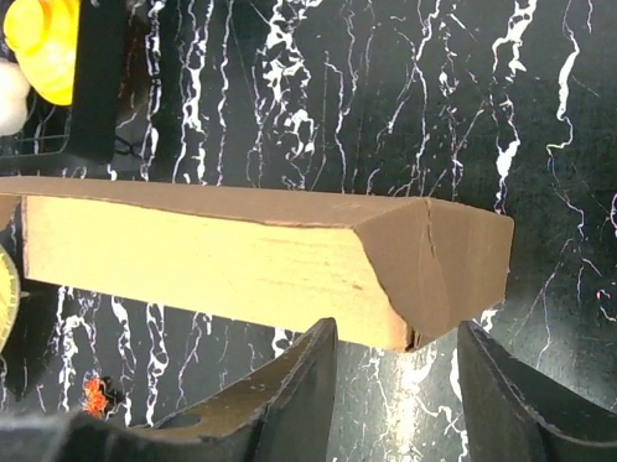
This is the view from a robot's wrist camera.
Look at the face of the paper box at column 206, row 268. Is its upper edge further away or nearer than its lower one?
Nearer.

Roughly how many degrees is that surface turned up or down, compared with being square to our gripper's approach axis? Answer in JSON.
{"direction": "up", "degrees": 36}

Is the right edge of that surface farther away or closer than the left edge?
Closer.

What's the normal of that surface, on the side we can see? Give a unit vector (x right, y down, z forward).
(-0.55, 0.16, -0.82)

